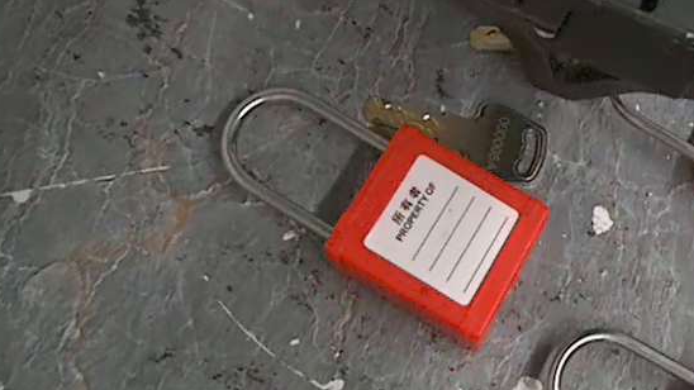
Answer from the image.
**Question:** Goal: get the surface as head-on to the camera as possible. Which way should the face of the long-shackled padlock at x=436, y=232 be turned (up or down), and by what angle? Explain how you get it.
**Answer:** Normal (right, down, forward): (-0.11, -0.32, -0.94)
Result: turn it 16° down

